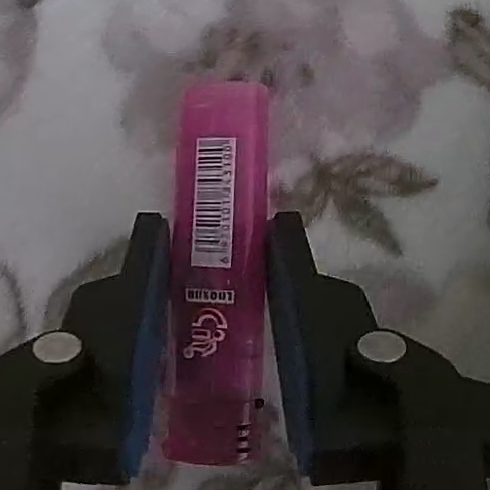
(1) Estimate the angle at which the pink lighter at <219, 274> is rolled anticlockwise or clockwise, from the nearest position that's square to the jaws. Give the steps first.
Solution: Ends: upper <230, 81>; lower <206, 464>
Axis, lower to upper (right, down, forward): x=0.05, y=-1.00, z=0.06
Fingers: x=-0.05, y=-0.52, z=0.85
Result: 4 degrees clockwise
